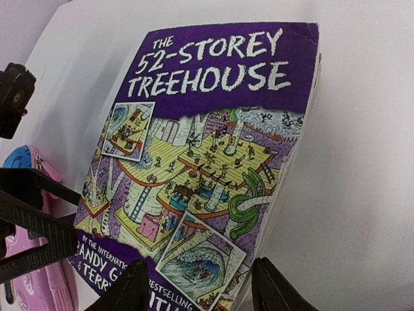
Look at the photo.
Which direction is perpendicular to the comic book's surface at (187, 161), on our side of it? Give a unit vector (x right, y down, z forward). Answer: (-0.43, -0.23, -0.87)
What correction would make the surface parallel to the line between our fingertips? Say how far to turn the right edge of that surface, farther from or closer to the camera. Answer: turn it 26 degrees farther from the camera
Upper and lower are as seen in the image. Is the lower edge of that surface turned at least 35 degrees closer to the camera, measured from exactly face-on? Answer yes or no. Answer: no
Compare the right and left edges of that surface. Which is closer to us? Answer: the right edge
